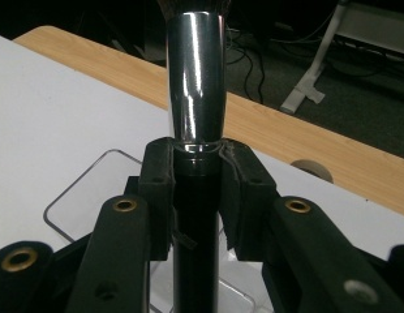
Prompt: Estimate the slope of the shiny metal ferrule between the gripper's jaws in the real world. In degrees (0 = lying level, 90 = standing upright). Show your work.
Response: Ends: lower <199, 150>; upper <194, 12>
Axis, upper to lower (right, down, forward): (0.03, 0.98, 0.18)
Up: (0.06, -0.63, -0.77)
Result: 49°

